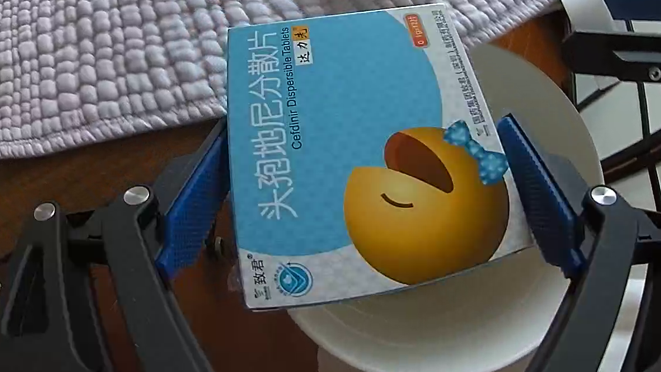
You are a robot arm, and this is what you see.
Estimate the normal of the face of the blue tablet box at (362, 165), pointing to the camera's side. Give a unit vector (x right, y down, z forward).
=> x=-0.02, y=-0.23, z=-0.97
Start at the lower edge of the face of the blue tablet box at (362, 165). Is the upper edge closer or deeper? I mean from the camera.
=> deeper
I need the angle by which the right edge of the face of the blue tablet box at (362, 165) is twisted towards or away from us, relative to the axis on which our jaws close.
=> away by 3 deg
